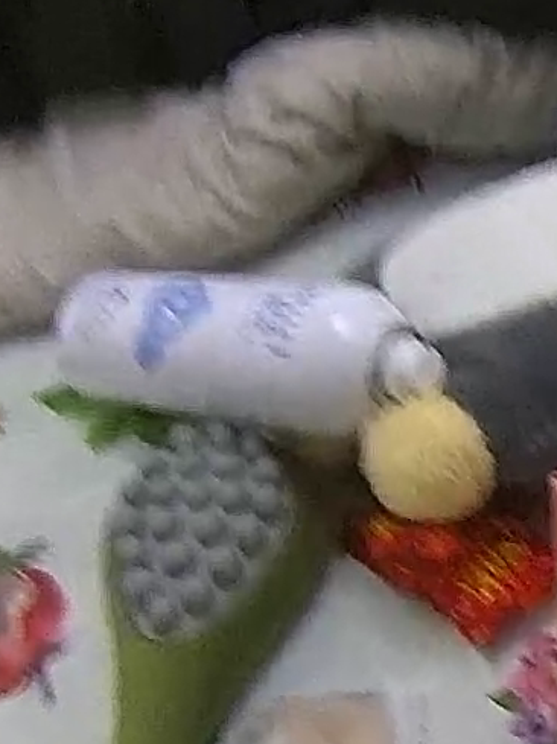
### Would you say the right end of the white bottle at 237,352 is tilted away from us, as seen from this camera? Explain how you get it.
Ends: right 427,371; left 52,336
Axis, left to right (right, down, forward): [0.72, 0.09, -0.69]
Result: No.

